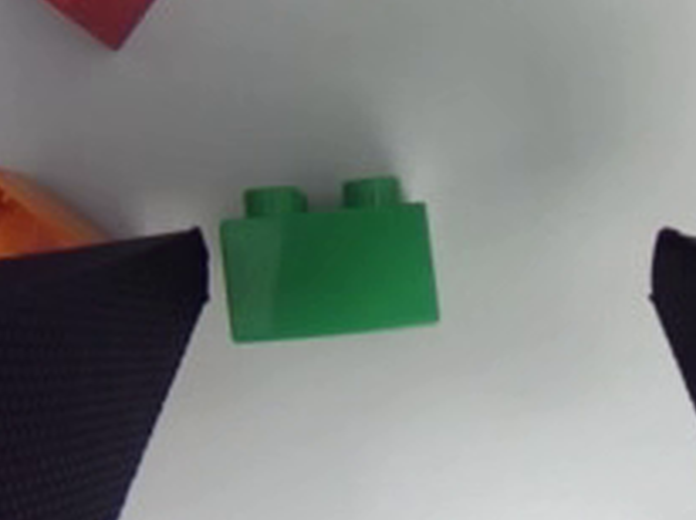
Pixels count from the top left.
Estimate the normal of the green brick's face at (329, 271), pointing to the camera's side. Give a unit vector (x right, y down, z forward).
[-0.02, 0.05, -1.00]
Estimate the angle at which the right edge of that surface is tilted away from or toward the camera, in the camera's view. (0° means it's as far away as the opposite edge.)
2 degrees toward the camera.
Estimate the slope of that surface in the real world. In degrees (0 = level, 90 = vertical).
1 degree.
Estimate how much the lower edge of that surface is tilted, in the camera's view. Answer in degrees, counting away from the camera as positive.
4
